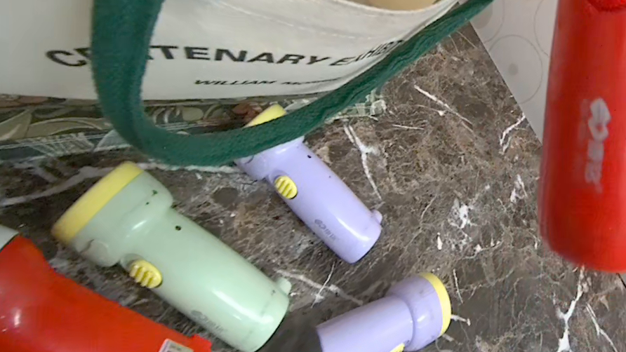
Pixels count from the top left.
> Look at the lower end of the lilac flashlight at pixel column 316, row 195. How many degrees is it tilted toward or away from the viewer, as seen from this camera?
away by 6 degrees
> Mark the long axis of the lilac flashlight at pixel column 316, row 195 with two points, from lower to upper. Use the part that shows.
column 369, row 249 and column 261, row 138
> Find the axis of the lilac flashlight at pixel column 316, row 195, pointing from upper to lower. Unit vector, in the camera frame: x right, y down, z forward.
(0.70, 0.71, 0.07)
